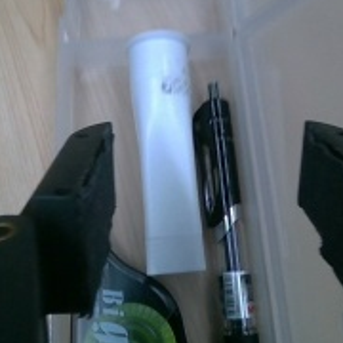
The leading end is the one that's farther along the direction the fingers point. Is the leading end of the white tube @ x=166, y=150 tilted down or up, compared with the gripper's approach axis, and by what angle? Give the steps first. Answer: Ends: upper x=155, y=32; lower x=177, y=271
Axis, lower to upper (right, down, forward): [-0.09, -0.98, 0.17]
Fingers: [0.00, -0.41, 0.91]
Result: 56 degrees up
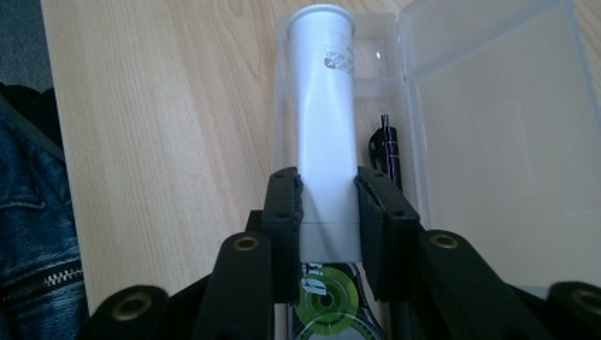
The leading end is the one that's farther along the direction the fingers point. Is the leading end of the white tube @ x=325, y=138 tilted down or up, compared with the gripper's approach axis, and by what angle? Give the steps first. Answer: Ends: upper x=317, y=5; lower x=332, y=262
Axis, lower to upper (right, down, forward): [-0.06, -1.00, 0.03]
Fingers: [-0.01, -0.31, 0.95]
Result: 70 degrees up
